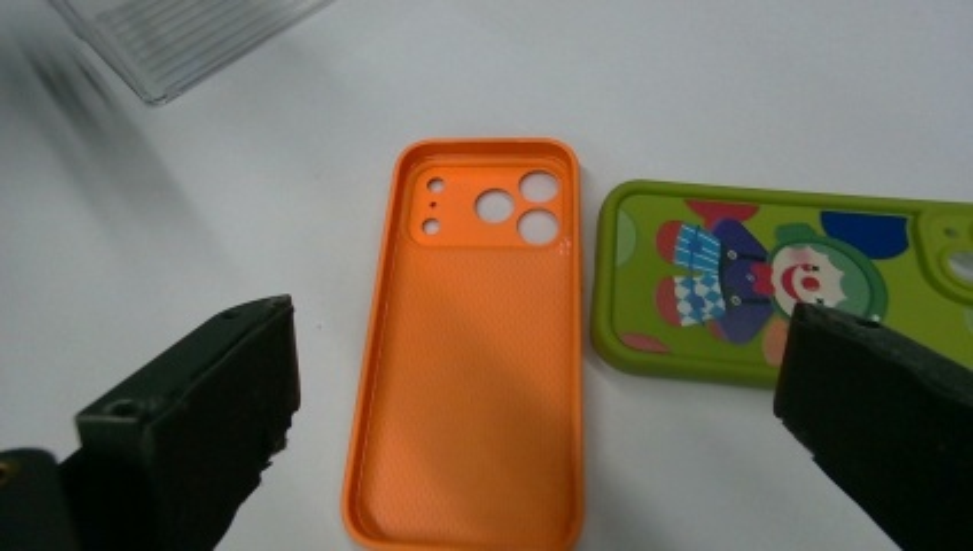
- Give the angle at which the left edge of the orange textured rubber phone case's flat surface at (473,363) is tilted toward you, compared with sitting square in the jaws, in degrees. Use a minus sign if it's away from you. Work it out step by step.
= Normal (right, down, forward): [-0.10, -0.42, -0.90]
Line between the fingertips: [1.00, 0.01, 0.01]
Result: -6
